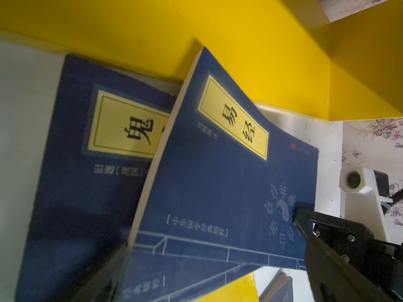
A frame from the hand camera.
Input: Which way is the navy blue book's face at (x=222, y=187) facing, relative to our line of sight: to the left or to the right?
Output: right
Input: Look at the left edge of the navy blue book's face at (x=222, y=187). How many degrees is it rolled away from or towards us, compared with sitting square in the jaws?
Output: 43 degrees towards
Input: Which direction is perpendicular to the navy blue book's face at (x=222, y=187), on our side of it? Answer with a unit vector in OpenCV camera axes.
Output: [0.62, -0.02, -0.79]
